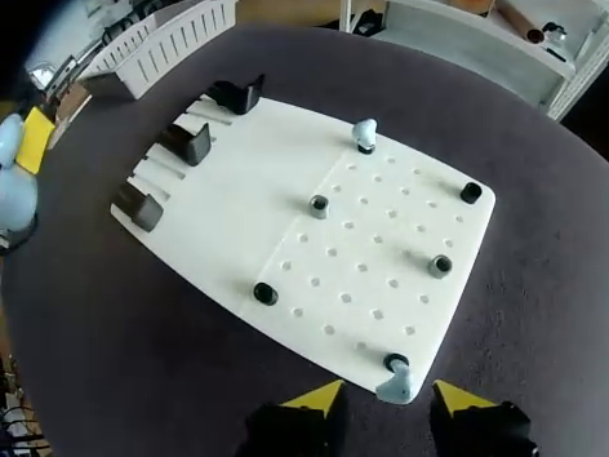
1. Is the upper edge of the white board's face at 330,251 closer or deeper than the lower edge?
Deeper
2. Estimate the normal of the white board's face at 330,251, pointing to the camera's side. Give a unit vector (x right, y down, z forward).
(-0.15, -0.42, -0.89)
